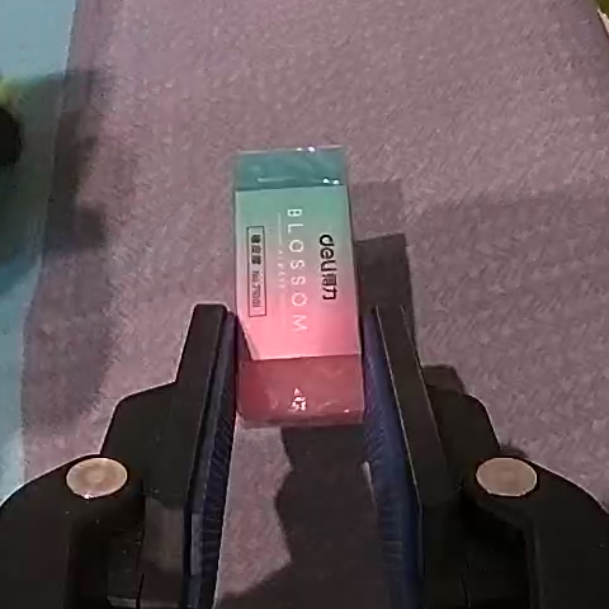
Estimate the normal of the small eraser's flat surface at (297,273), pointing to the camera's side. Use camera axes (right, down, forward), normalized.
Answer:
[-0.06, -0.29, -0.96]
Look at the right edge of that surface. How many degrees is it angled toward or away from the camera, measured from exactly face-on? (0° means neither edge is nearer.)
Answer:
4 deg toward
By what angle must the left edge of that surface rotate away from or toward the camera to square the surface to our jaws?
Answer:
turn it 4 deg toward the camera
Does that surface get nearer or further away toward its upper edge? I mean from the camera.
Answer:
further away
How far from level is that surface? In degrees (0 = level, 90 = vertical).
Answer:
14 deg
